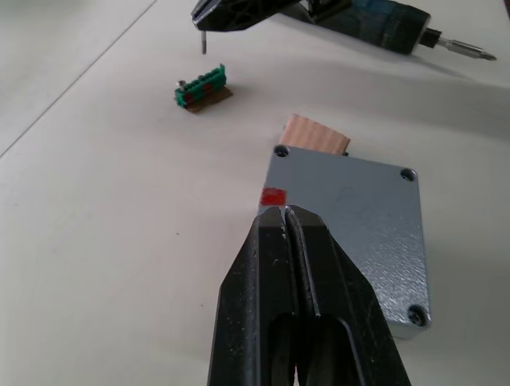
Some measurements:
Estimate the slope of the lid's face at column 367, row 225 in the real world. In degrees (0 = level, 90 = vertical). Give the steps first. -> Normal (right, down, forward): x=0.06, y=-0.56, z=-0.83
Up: x=0.03, y=-0.56, z=-0.83
Result: 2°
